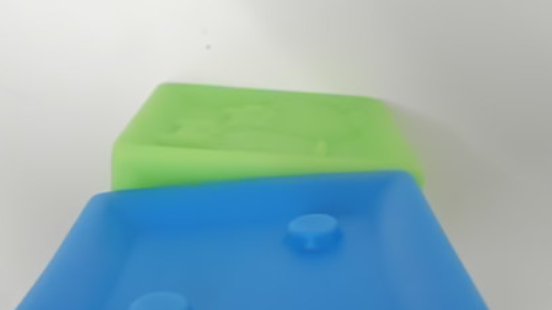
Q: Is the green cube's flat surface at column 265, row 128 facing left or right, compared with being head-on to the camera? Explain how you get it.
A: Normal (right, down, forward): x=0.09, y=-0.94, z=-0.34
Result: right
